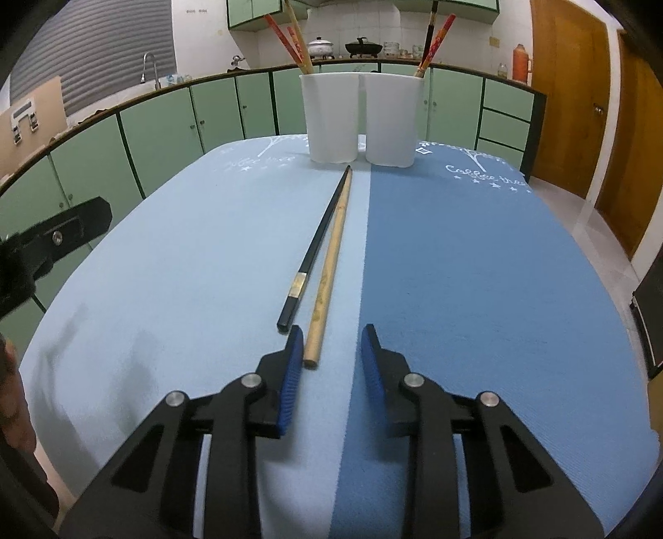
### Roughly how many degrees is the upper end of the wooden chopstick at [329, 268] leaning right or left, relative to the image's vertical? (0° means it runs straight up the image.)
Right by 12 degrees.

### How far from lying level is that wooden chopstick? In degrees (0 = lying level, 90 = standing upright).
0 degrees.

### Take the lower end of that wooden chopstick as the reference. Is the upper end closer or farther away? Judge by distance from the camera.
Farther away.

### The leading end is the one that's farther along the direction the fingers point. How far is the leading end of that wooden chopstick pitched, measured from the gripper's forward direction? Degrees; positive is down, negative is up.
-30

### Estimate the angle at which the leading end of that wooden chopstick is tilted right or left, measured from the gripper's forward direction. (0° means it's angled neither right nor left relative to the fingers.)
Right by 9 degrees.

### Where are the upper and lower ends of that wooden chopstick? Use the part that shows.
[350, 168] and [309, 368]

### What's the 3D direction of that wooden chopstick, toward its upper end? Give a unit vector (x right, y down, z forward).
x=0.13, y=-0.69, z=0.71

